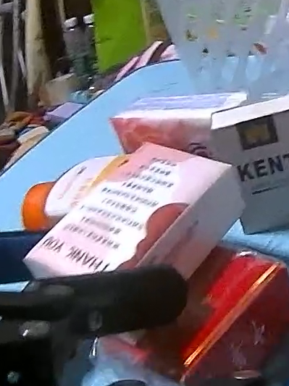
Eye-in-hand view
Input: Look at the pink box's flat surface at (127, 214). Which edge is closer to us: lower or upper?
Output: Lower.
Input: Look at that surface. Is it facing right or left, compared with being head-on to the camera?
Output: Left.
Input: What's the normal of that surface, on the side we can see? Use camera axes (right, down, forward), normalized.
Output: x=-0.32, y=-0.79, z=-0.52
